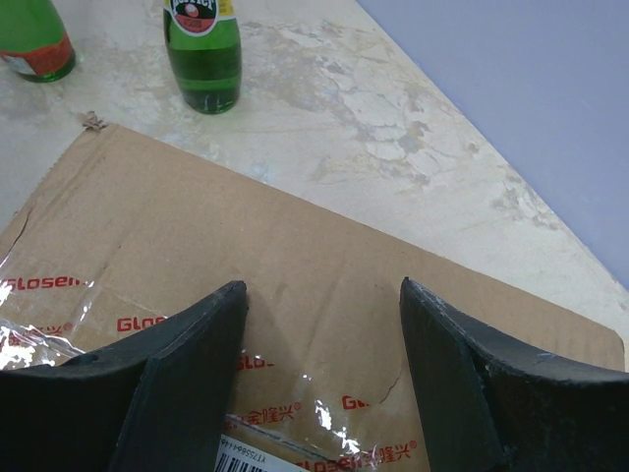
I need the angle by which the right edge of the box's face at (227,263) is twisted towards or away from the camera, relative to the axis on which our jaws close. 6° away
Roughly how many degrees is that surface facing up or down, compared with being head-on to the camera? 22° up
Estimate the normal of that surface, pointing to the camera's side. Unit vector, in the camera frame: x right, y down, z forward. [0.09, -0.44, -0.90]
